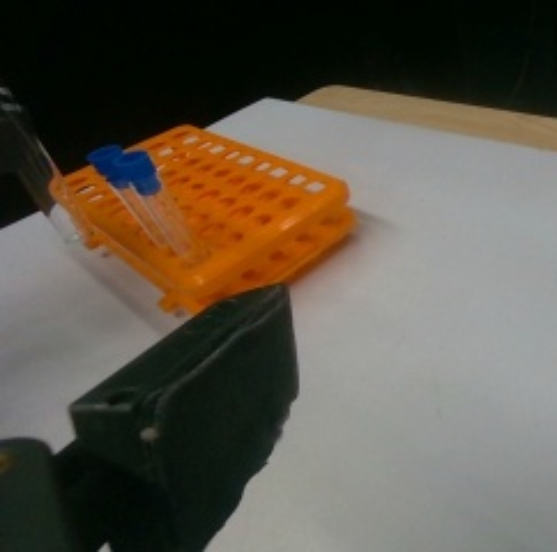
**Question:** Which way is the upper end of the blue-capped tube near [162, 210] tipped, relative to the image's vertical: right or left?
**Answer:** left

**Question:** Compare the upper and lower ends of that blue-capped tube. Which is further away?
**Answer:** lower

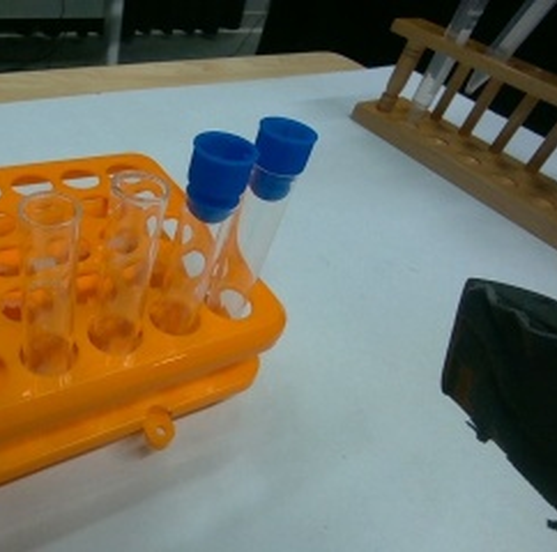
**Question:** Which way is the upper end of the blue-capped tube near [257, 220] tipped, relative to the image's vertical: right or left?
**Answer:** right

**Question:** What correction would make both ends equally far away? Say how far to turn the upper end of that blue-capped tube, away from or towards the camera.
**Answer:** turn it away from the camera by 37°

